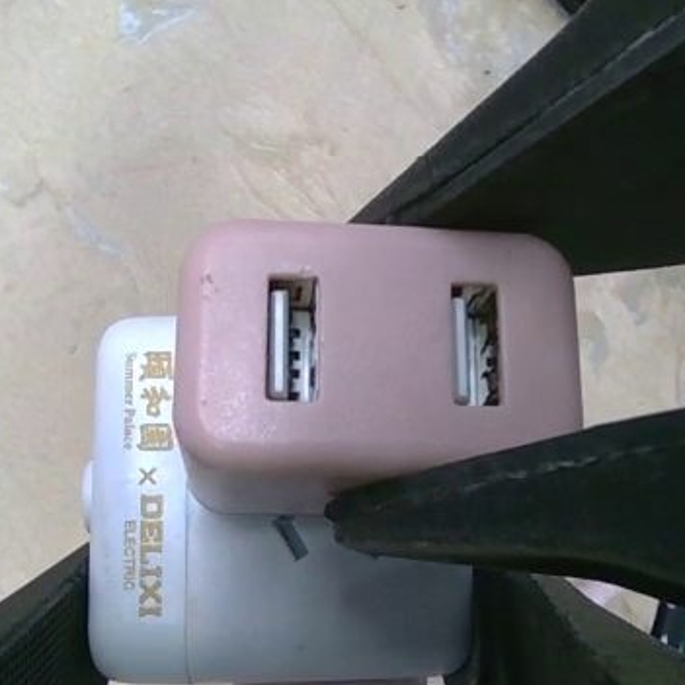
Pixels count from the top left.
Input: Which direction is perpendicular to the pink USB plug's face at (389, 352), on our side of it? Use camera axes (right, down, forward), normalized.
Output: (0.08, -0.27, -0.96)
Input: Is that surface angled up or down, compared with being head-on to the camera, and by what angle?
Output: 15 deg up
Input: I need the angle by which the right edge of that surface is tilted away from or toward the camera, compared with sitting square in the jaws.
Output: 5 deg away
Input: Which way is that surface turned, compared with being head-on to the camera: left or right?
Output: Right
